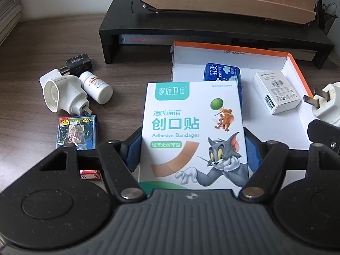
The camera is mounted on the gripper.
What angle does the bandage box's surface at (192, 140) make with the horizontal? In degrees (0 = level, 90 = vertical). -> 12 degrees
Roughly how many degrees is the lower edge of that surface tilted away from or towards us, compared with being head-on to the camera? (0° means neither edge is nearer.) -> 20 degrees towards us
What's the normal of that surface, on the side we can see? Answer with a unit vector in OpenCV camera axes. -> (-0.13, -0.40, -0.91)
